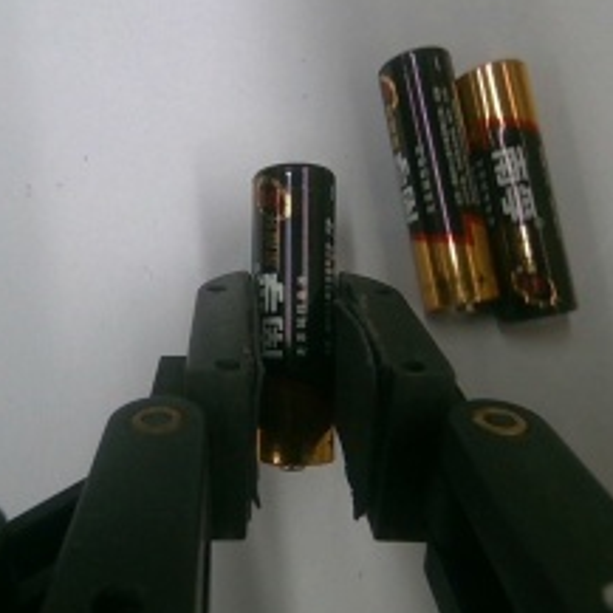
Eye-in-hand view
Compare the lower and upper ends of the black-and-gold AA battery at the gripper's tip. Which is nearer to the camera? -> upper
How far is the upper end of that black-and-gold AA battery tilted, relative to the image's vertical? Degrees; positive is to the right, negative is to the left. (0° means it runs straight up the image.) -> -2
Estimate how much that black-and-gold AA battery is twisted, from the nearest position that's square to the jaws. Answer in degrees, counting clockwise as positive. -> -3
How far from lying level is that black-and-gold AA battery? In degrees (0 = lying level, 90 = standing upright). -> 12°
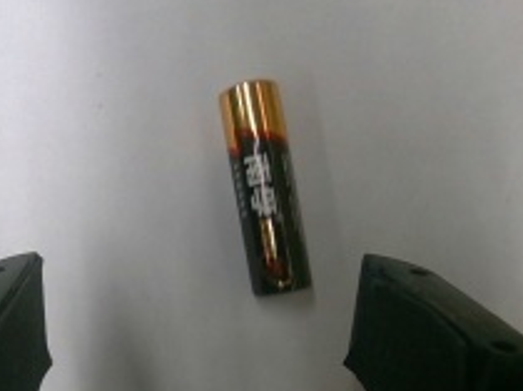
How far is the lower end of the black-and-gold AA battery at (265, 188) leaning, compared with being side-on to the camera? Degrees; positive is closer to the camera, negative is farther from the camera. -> 9
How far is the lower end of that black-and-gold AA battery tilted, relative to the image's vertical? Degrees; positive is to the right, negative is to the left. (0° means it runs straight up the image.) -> 10
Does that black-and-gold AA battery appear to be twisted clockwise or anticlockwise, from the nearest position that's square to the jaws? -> anticlockwise
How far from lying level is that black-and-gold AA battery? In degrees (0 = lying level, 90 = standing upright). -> 1°
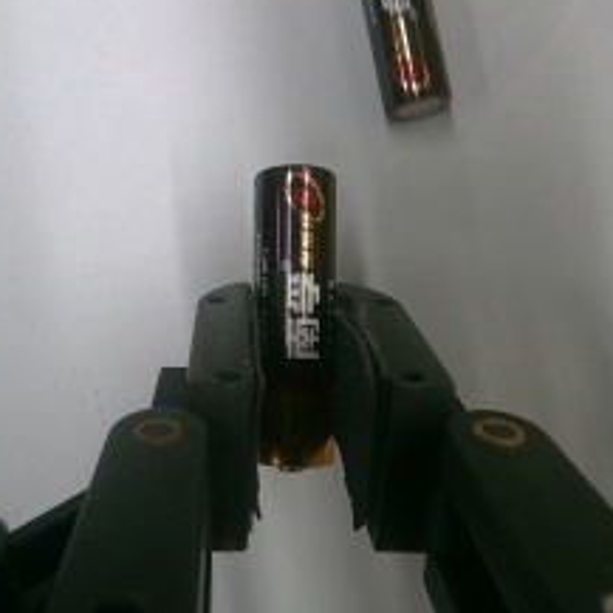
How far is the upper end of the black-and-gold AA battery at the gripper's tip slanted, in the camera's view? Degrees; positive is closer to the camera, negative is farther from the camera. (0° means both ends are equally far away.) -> -3
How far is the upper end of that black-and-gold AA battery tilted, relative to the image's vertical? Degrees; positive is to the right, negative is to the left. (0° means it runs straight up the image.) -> 1
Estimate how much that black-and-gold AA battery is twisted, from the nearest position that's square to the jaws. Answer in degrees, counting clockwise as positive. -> 1
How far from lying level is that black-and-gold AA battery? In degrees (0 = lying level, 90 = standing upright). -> 0°
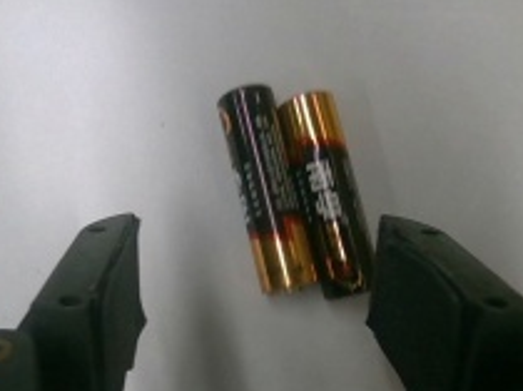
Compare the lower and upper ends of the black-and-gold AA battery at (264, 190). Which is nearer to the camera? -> lower
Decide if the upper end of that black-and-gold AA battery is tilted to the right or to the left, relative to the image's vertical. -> left
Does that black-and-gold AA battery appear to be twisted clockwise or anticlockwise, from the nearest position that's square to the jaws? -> anticlockwise
